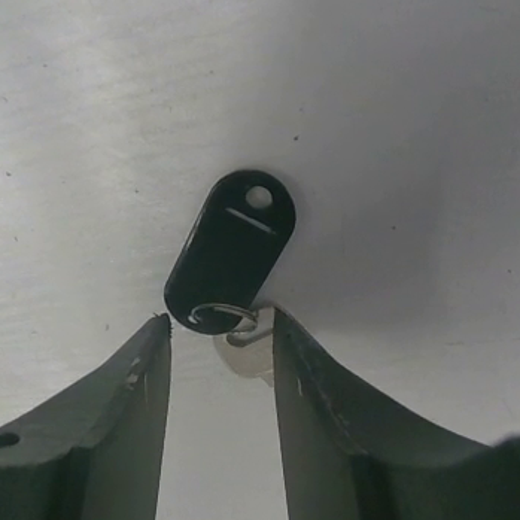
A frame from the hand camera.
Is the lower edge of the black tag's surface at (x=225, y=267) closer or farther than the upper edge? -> farther
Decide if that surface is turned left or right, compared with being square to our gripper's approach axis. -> left
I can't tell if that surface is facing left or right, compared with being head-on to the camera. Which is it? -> left
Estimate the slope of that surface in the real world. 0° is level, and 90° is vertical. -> 2 degrees
